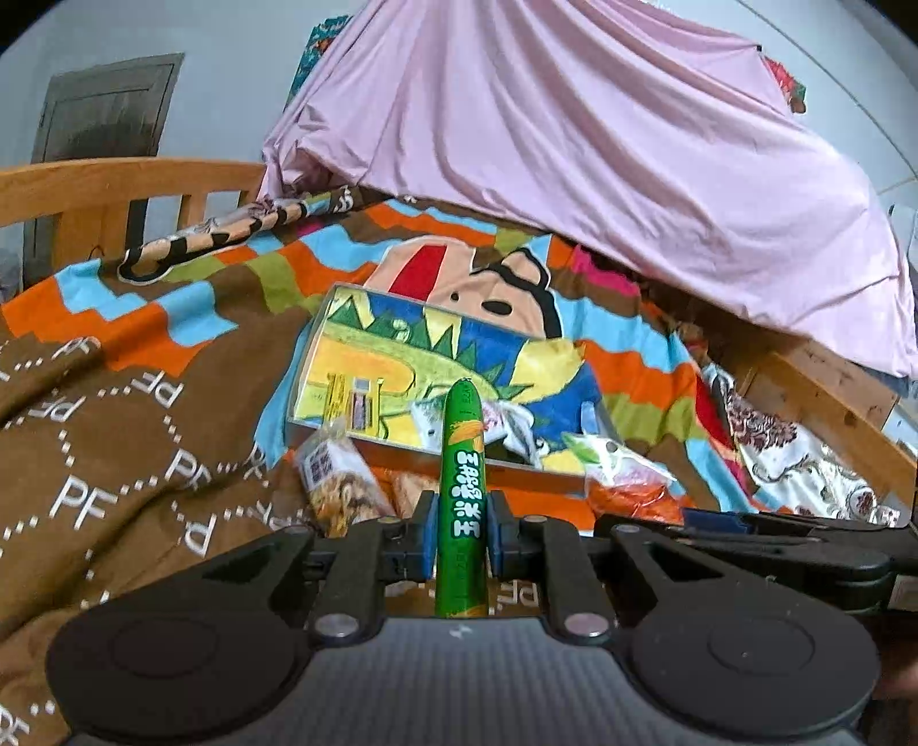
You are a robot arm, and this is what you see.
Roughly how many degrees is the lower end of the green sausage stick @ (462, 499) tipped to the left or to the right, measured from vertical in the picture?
2° to the left
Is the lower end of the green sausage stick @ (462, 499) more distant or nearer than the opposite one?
Nearer
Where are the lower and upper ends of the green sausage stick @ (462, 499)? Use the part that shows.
(458, 618) and (466, 379)
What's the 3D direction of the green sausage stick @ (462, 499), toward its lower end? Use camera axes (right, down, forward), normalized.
x=-0.03, y=0.62, z=-0.78
